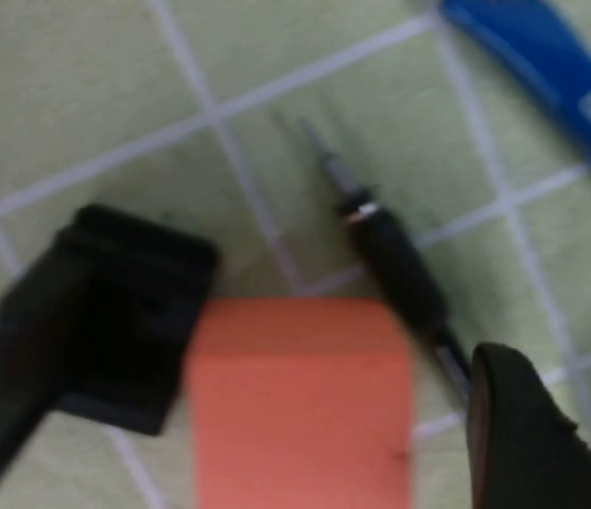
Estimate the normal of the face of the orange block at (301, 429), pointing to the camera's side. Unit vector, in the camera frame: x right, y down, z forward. [0.04, 0.15, -0.99]
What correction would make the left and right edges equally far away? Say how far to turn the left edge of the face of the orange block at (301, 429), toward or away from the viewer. Turn it 4 deg away from the viewer.
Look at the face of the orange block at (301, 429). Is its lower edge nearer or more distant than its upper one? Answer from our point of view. More distant.
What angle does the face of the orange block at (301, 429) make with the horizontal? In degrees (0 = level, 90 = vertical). 2 deg.
